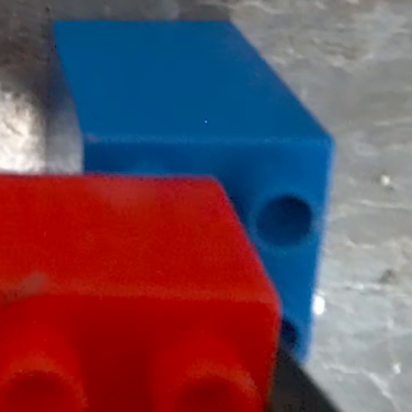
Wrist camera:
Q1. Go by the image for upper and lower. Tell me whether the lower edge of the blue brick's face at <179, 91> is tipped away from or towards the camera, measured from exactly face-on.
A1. towards

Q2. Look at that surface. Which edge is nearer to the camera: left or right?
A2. left

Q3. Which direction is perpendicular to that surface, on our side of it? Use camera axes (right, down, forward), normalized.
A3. x=0.14, y=-0.79, z=-0.60

